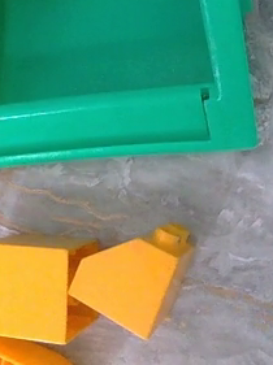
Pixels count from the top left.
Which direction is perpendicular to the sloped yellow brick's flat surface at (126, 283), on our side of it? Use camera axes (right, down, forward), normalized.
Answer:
(-0.27, 0.02, -0.96)
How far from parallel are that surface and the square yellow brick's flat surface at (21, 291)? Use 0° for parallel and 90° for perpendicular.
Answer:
1°
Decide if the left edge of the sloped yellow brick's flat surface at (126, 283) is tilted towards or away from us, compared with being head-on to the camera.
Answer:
away
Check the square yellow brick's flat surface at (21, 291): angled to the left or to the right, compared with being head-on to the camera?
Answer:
left
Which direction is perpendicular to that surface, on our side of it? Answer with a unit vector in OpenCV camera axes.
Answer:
(-0.28, 0.03, -0.96)
